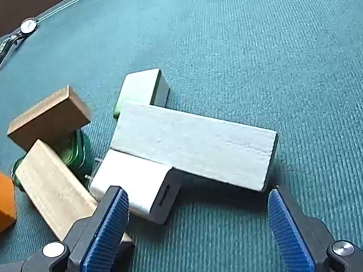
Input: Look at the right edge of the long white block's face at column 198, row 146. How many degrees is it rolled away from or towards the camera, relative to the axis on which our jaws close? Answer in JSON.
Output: {"direction": "towards", "degrees": 18}
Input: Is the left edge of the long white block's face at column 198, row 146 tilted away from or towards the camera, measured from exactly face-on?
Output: Away
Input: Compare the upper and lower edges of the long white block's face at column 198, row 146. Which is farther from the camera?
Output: The upper edge
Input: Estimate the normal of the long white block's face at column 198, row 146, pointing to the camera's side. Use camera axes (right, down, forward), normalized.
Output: x=-0.37, y=-0.22, z=-0.90
